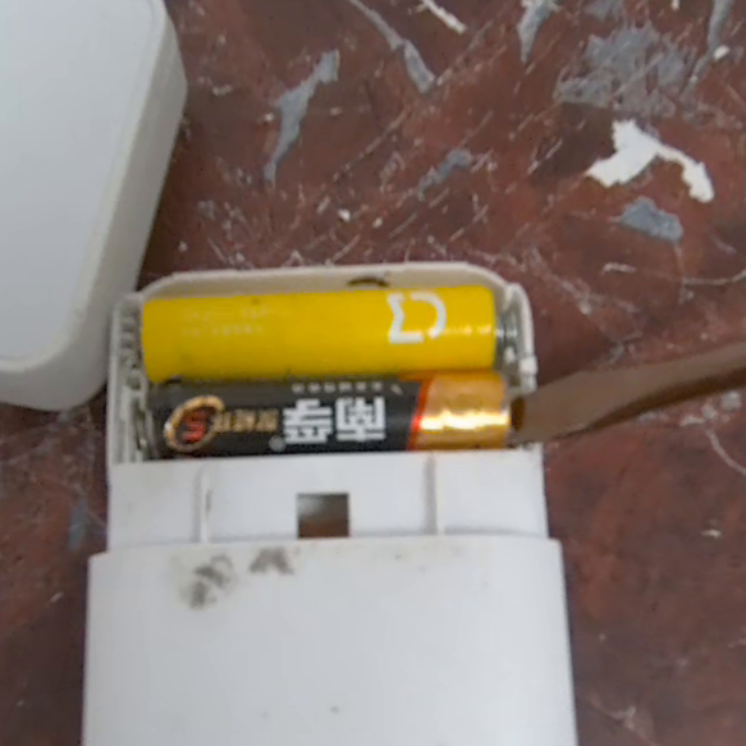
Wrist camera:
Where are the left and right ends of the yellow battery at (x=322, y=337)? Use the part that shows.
(x=140, y=345) and (x=503, y=328)
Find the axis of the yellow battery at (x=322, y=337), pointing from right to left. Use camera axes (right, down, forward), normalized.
[-1.00, 0.04, 0.01]
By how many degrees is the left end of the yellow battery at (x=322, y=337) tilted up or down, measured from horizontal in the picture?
3 deg down
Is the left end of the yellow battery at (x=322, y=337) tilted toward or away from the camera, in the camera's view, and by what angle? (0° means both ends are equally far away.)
4 deg away from the camera
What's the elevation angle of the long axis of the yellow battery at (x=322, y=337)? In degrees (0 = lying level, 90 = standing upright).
1 deg
